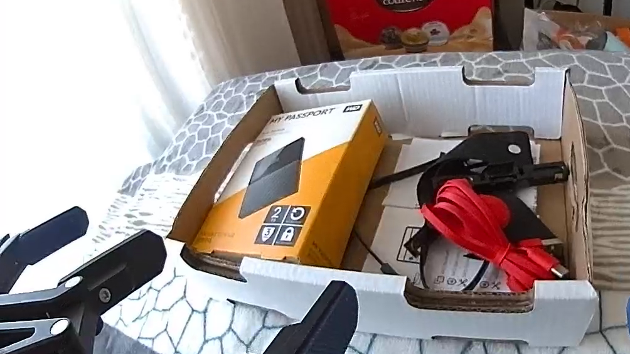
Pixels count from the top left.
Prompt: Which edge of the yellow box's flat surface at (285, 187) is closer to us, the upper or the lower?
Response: Lower

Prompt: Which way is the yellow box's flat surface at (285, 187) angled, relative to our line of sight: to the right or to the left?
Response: Left

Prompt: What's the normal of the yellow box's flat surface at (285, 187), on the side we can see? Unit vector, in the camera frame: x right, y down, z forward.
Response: x=-0.43, y=-0.70, z=-0.58

